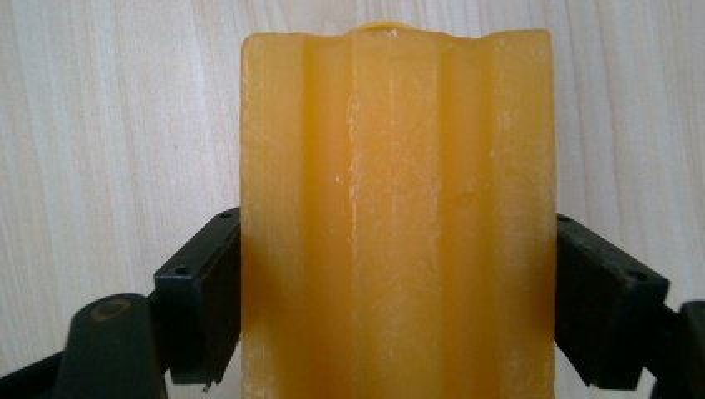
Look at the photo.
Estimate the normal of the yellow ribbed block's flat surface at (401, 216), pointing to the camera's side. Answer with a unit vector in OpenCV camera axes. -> [-0.02, -0.02, -1.00]
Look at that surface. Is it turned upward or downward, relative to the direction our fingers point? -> Up.
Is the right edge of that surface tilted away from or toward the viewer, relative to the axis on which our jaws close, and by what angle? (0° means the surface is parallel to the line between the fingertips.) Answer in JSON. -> {"direction": "toward", "degrees": 2}
